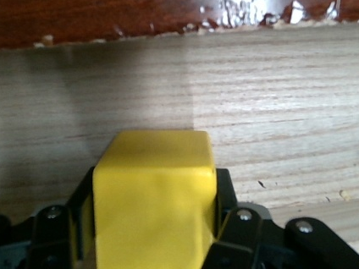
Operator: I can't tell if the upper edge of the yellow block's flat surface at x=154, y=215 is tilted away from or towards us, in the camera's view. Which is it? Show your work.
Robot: Normal (right, down, forward): (0.03, 0.28, -0.96)
Result: towards us
